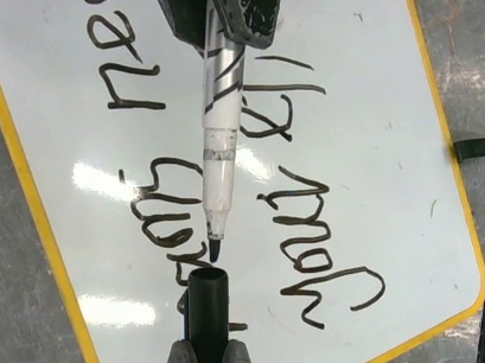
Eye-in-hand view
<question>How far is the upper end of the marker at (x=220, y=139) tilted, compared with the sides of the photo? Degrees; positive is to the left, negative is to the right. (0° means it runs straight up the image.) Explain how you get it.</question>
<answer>Ends: upper (x=226, y=1); lower (x=214, y=261)
Result: -3</answer>
